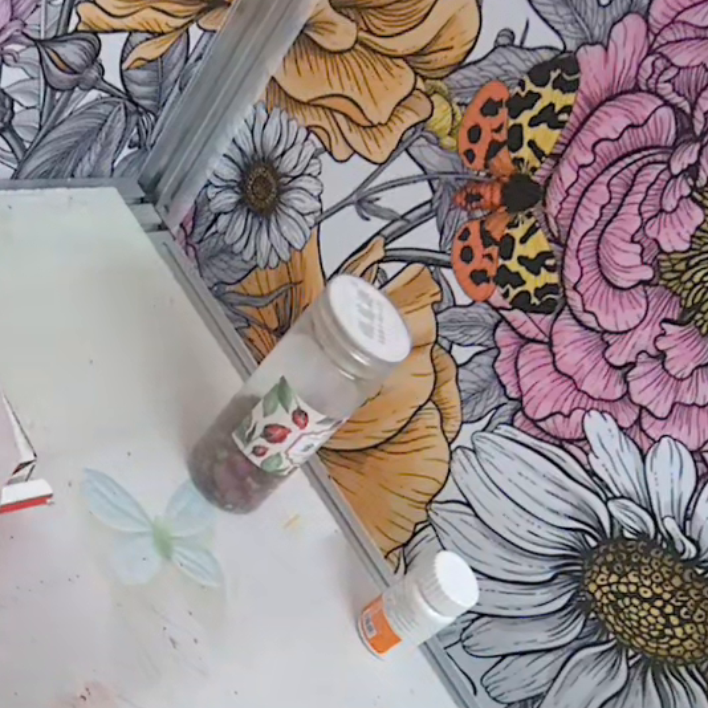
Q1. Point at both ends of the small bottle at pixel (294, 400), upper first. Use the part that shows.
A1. (387, 298) and (206, 498)

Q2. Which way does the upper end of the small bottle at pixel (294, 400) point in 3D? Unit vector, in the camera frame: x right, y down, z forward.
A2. x=0.63, y=-0.64, z=-0.44

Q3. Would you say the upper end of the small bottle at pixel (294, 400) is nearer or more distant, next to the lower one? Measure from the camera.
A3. nearer

